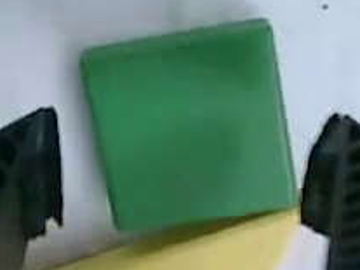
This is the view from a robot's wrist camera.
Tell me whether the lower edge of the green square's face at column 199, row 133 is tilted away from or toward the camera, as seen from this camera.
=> away
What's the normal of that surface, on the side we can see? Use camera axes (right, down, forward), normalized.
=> (-0.01, 0.36, -0.93)
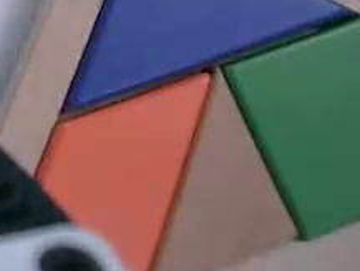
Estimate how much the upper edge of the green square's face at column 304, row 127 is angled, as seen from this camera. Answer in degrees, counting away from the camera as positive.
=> -4
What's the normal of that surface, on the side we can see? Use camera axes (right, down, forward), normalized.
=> (0.43, 0.08, -0.90)
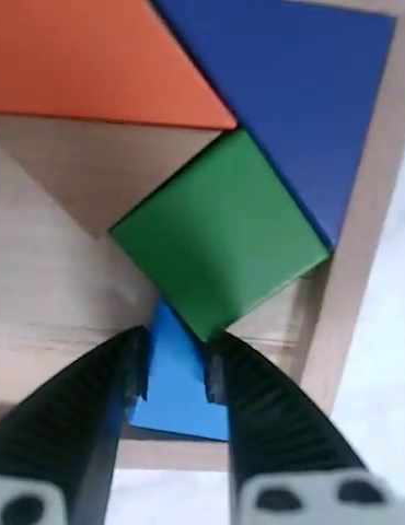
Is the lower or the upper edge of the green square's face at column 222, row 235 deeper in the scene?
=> lower
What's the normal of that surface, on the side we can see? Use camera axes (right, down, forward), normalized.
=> (0.08, 0.35, -0.93)
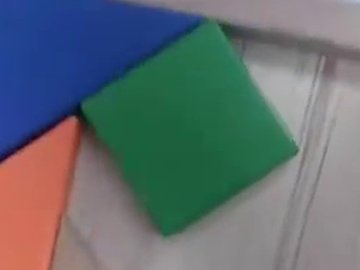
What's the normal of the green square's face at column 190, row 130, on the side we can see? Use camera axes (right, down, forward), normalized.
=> (-0.05, -0.28, -0.96)
